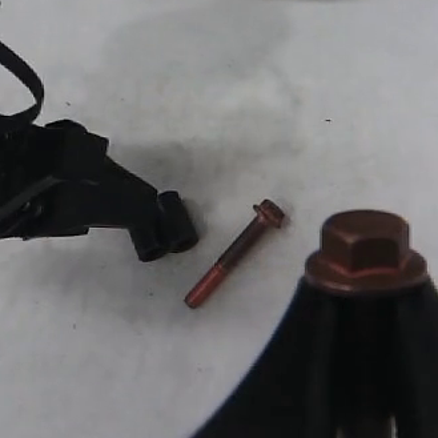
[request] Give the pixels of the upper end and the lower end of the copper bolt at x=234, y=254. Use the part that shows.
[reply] x=276, y=205 and x=188, y=306
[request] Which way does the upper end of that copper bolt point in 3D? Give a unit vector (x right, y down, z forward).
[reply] x=0.65, y=-0.75, z=-0.16
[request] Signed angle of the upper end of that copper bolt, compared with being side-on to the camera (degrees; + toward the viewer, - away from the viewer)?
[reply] 10
